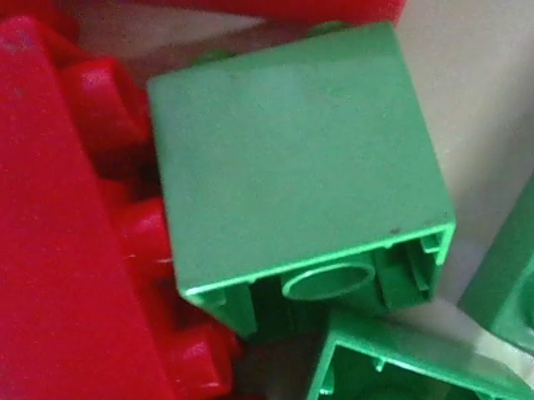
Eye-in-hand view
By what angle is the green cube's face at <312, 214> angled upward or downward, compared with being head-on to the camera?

up by 15 degrees

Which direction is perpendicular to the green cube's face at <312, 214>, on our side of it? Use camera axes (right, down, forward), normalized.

(-0.17, -0.27, -0.95)

